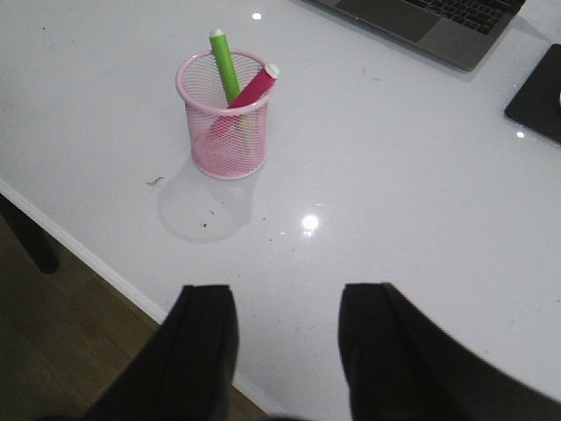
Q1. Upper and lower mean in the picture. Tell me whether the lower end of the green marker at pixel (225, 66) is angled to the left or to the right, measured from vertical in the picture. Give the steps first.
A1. Ends: lower (235, 102); upper (215, 29)
Result: Right

